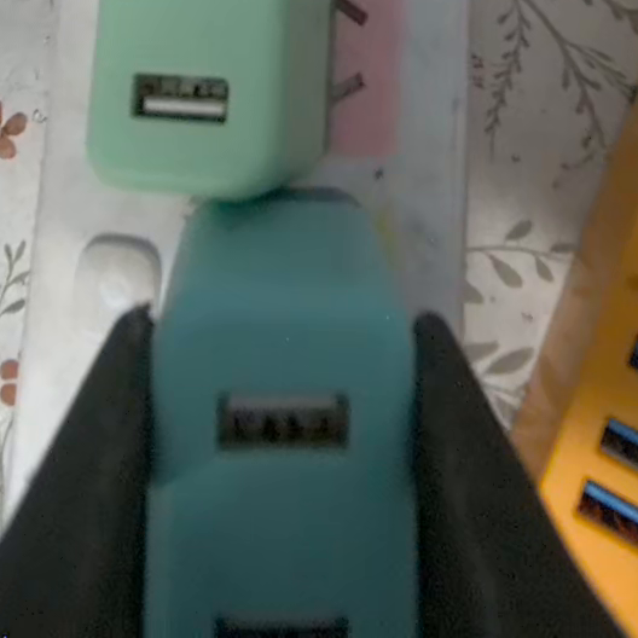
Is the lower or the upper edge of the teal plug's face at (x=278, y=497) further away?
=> Lower.
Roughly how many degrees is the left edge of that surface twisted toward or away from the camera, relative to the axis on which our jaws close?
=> 0°.
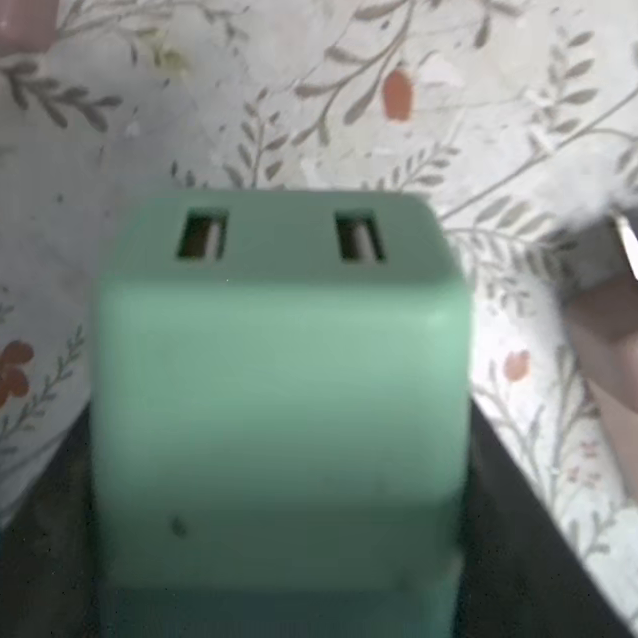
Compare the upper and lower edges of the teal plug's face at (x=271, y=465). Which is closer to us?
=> Upper.
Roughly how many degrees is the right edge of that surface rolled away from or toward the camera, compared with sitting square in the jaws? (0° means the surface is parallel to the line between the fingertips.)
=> Toward by 1°.
